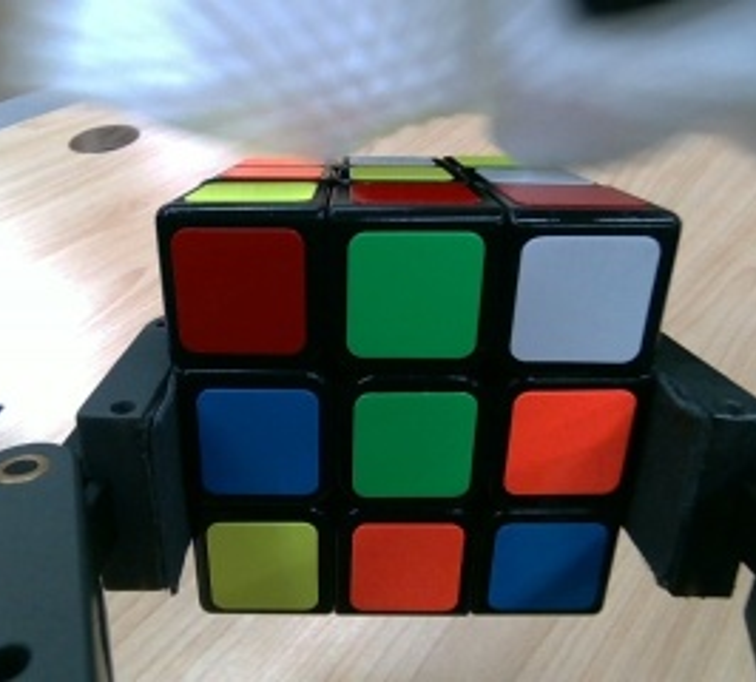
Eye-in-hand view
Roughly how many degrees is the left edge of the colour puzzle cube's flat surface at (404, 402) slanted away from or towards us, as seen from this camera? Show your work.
Normal (right, down, forward): (0.03, 0.29, -0.96)
Result: 4 degrees towards.
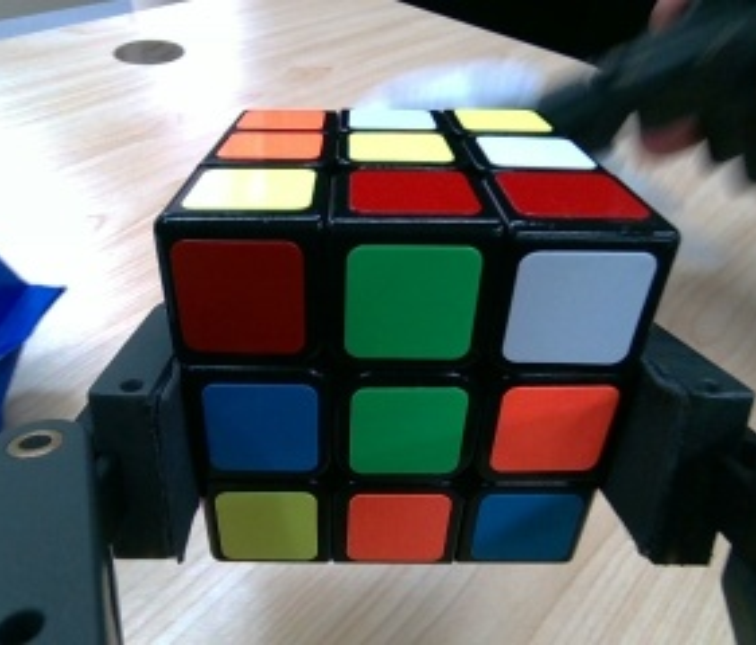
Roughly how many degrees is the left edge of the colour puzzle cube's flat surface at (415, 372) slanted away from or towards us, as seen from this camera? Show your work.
Normal (right, down, forward): (0.04, 0.44, -0.90)
Result: 6 degrees towards.
